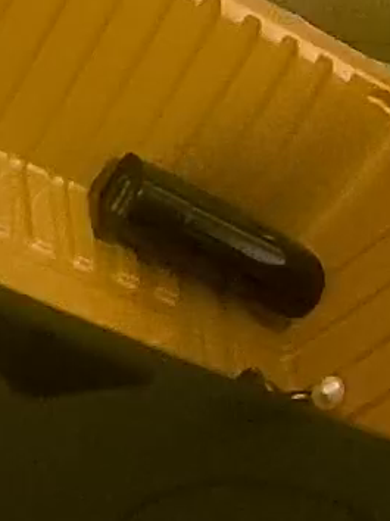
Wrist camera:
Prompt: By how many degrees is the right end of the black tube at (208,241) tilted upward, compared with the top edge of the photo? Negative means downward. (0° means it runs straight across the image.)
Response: -29

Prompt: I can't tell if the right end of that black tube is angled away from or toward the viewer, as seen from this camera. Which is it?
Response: away

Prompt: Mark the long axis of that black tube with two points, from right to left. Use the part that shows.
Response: (320,302) and (95,180)

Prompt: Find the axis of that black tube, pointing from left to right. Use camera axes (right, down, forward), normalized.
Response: x=0.81, y=0.43, z=0.40

